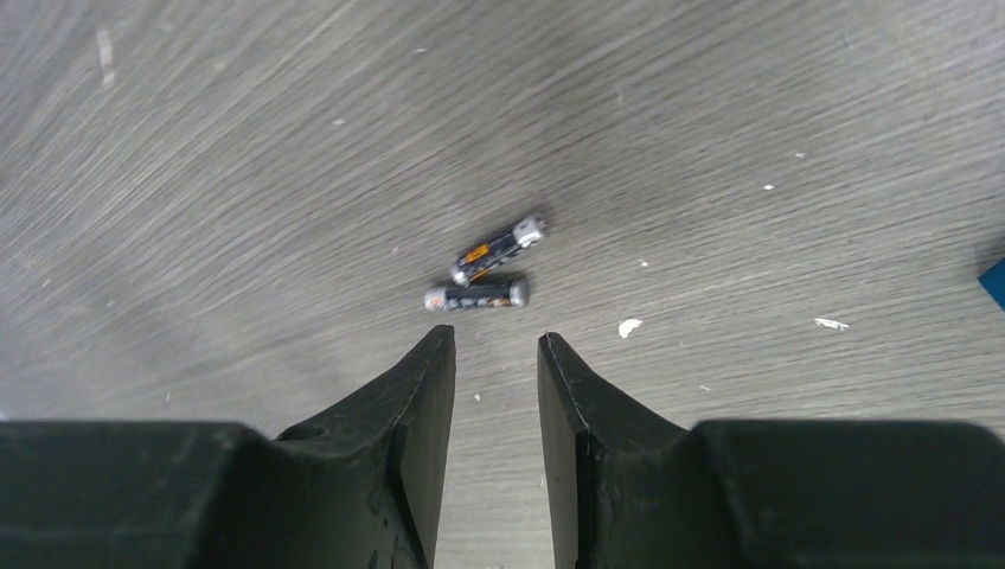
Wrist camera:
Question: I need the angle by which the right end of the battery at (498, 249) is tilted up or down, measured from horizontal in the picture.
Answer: 30 deg up.

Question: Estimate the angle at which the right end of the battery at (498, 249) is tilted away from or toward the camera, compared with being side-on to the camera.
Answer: 34 deg toward.

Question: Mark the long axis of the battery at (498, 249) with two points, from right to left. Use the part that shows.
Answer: (546, 222) and (451, 277)

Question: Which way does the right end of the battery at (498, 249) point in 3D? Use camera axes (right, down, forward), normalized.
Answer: (0.73, -0.38, -0.57)

